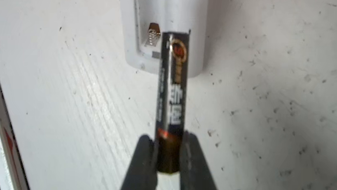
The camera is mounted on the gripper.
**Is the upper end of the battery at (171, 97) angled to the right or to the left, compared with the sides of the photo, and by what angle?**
3 degrees right.

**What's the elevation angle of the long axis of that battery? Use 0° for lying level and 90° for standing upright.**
10 degrees.

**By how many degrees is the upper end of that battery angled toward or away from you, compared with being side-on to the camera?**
8 degrees toward.

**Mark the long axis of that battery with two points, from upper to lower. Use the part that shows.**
(175, 32) and (166, 173)

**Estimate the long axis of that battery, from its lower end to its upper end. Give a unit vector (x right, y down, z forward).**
x=0.07, y=-0.99, z=-0.12

